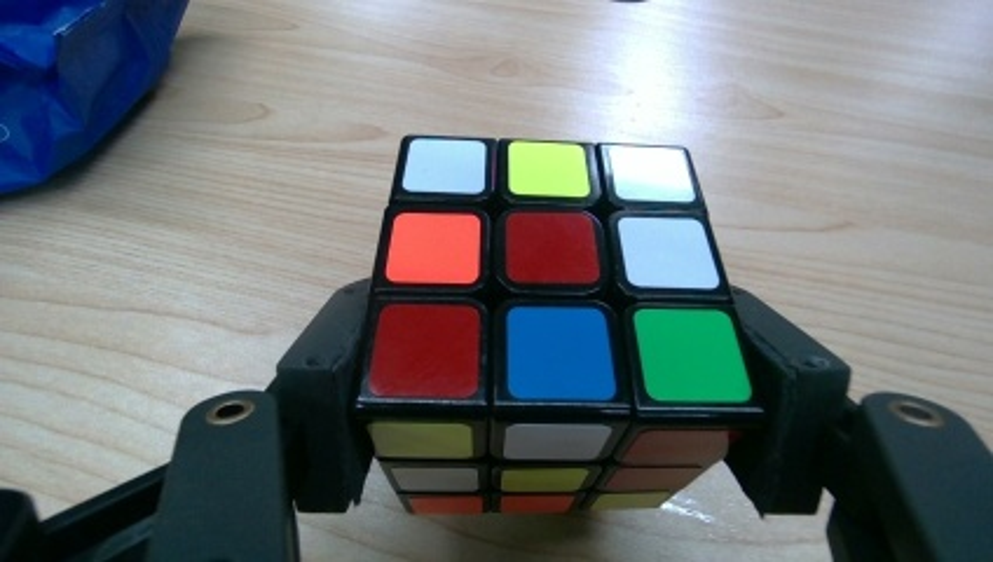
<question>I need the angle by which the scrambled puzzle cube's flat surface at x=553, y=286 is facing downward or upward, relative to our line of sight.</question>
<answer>34° upward.</answer>
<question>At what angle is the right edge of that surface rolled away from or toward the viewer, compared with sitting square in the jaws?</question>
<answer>0°.</answer>
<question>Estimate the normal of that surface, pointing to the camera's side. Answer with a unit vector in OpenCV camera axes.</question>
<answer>x=0.02, y=-0.56, z=-0.83</answer>
